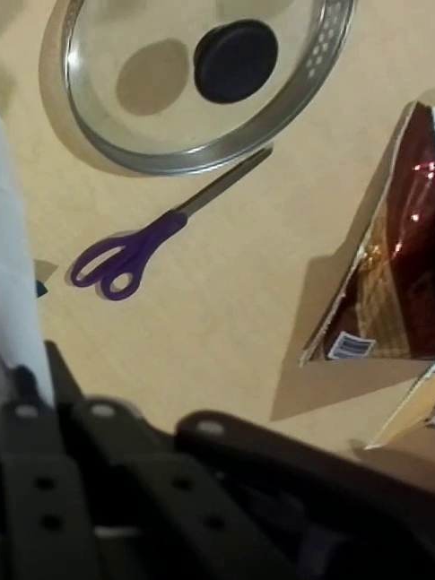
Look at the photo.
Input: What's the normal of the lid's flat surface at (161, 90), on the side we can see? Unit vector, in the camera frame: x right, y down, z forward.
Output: (0.39, 0.59, -0.71)
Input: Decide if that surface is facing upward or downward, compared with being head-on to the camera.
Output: down
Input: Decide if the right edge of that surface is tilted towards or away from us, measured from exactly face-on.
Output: away
